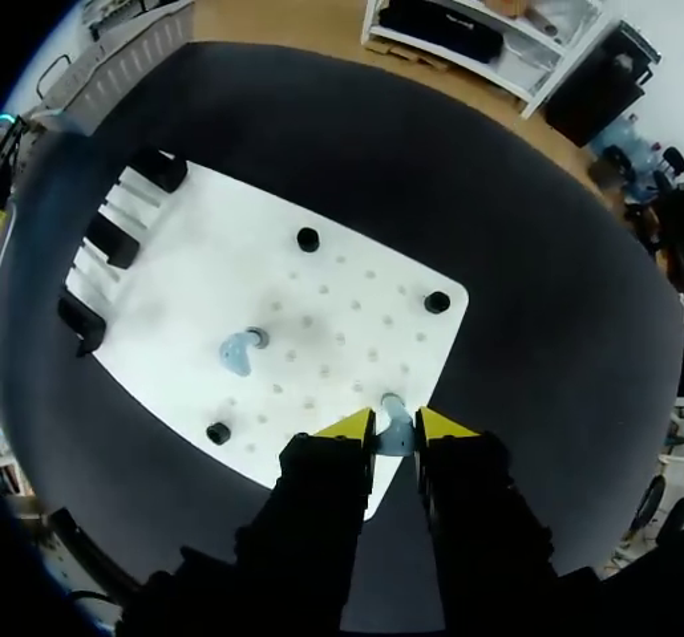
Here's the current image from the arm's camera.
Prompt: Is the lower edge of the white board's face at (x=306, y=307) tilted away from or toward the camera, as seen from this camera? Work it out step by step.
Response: Normal (right, down, forward): x=0.02, y=-0.13, z=-0.99
Result: Toward the camera.

